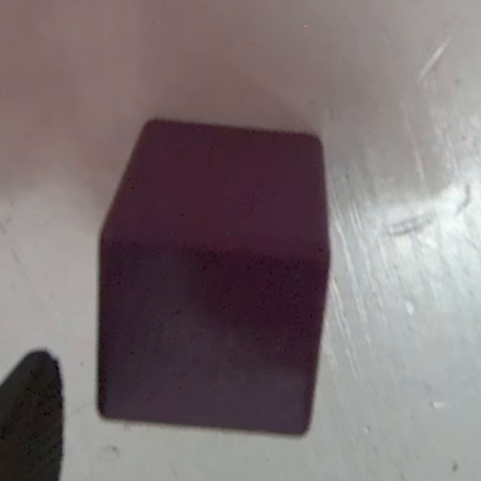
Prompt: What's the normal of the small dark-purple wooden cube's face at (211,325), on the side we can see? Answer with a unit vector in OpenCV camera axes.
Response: x=-0.05, y=0.55, z=-0.83

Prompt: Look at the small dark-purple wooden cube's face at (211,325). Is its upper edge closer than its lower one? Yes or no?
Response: yes

